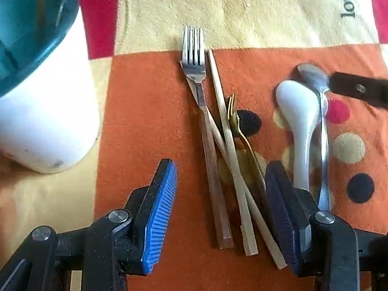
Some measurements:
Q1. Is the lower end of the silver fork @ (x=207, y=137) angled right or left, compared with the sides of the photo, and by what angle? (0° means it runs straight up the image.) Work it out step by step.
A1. Ends: lower (x=226, y=247); upper (x=189, y=25)
Result: Right by 10°

